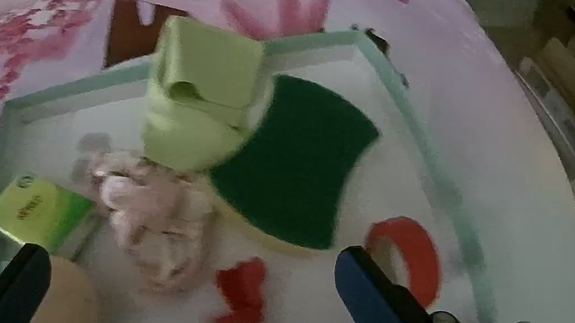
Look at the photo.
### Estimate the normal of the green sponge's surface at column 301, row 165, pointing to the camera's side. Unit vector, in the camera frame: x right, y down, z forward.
(0.23, -0.41, -0.88)

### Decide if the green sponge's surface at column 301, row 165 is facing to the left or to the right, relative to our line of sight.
right

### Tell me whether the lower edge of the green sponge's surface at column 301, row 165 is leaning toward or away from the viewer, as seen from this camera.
toward

